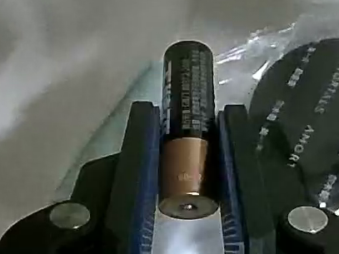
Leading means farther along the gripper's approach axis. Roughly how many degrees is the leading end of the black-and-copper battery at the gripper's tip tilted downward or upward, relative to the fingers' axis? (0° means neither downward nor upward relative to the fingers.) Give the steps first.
Ends: upper (186, 41); lower (188, 218)
Axis, lower to upper (right, down, forward): [0.02, -0.85, 0.53]
Fingers: [0.01, -0.51, 0.86]
Result: upward by 27 deg

